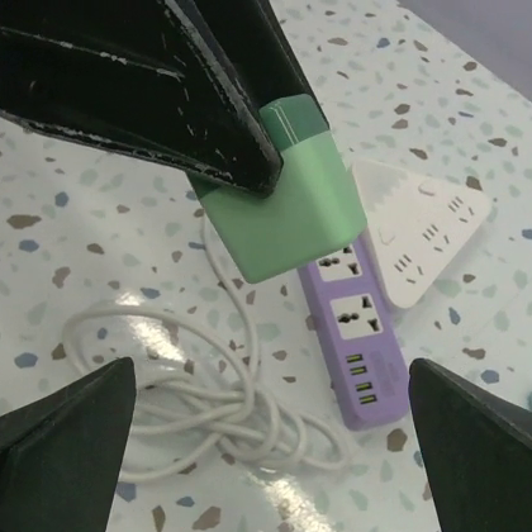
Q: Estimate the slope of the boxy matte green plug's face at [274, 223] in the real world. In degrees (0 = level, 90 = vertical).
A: 60 degrees.
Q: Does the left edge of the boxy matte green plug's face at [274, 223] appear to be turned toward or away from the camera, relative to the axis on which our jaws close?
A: Away.
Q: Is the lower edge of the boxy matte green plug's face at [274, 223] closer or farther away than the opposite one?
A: Farther away.
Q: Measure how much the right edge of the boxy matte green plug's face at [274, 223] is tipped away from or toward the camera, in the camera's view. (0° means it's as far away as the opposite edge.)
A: Toward by 22 degrees.
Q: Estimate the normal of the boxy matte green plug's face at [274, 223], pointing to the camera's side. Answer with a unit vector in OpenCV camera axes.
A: x=-0.37, y=0.38, z=-0.85
